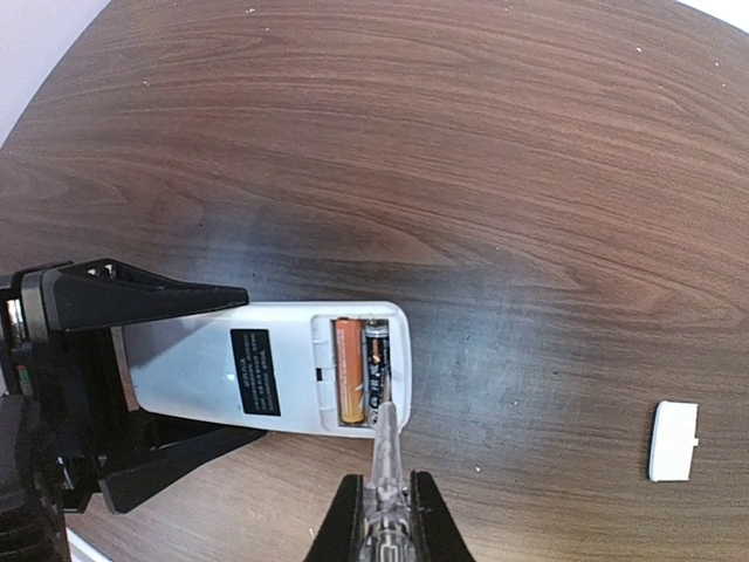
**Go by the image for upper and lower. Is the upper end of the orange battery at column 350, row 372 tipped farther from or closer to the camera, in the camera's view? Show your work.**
Ends: upper column 347, row 319; lower column 353, row 424
Axis, lower to upper (right, down, forward): (-0.03, -0.99, -0.16)
Result: Closer.

